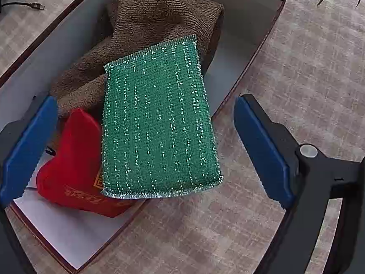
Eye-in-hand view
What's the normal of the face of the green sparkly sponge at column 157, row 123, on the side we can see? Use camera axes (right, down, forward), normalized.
x=-0.34, y=-0.19, z=-0.92

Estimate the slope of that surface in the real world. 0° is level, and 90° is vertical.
18°

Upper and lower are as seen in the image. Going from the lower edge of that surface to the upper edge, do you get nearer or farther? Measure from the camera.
Farther

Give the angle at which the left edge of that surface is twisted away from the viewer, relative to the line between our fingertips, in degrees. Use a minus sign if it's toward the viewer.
28

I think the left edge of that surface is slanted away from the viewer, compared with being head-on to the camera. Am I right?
Yes

